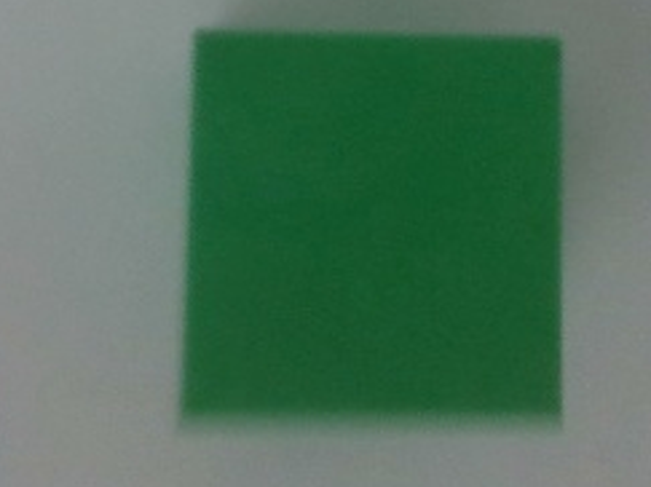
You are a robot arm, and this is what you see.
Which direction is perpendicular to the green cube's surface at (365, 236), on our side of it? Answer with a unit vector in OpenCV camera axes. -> (0.06, 0.09, -0.99)
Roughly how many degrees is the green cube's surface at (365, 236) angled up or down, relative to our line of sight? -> Down by 5 deg
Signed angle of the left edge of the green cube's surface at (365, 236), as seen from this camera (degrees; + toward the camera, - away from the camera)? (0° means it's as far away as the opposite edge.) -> 6
